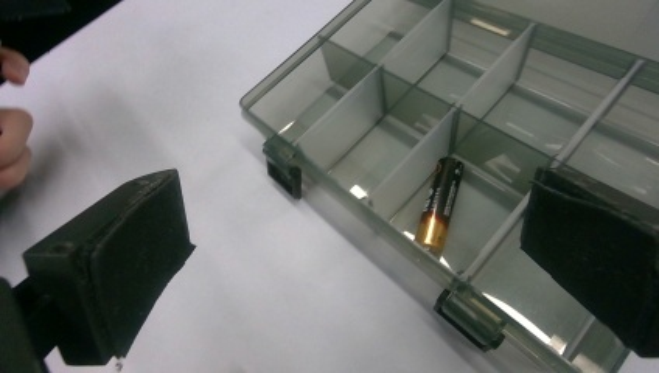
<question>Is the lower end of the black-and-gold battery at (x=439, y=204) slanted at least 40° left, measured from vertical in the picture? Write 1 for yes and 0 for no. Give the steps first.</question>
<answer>Ends: lower (x=425, y=251); upper (x=453, y=158)
Result: 0</answer>
